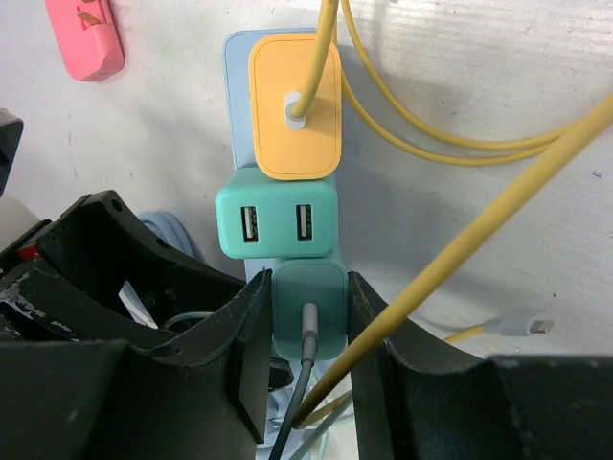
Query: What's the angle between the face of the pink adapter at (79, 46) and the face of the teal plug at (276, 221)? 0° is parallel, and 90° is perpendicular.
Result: 32°
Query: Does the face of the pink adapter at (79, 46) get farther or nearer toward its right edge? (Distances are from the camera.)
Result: nearer
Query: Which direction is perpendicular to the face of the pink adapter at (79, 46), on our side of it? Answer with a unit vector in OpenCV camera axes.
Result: x=-0.54, y=0.31, z=-0.78
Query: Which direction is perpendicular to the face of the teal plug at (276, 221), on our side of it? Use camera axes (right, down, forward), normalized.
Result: x=-0.01, y=0.30, z=-0.95
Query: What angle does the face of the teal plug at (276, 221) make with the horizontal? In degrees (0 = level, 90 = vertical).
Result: 35°
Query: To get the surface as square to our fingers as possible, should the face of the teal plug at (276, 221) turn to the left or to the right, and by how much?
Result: turn it to the left by 1°
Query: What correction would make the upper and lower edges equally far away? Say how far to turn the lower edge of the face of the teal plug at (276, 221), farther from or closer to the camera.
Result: turn it closer to the camera by 16°
